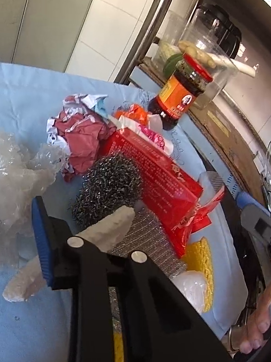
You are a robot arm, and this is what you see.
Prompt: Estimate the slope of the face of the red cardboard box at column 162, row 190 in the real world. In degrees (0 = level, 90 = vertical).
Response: 84 degrees

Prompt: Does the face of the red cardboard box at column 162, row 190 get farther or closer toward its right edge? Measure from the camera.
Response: Closer

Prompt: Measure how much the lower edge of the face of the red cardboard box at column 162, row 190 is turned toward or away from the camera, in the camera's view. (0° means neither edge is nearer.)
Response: Away by 18 degrees

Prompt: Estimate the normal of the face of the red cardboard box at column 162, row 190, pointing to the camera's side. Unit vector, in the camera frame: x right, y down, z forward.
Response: x=-0.44, y=0.26, z=-0.86

